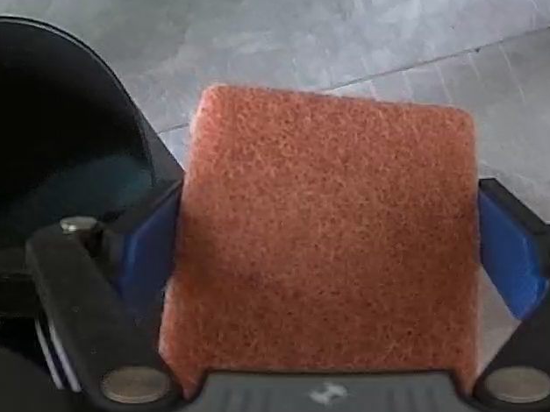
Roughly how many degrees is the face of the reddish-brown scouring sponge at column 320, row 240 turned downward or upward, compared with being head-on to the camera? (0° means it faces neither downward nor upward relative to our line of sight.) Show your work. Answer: Normal (right, down, forward): (-0.01, -0.33, -0.95)
Result: 16° upward
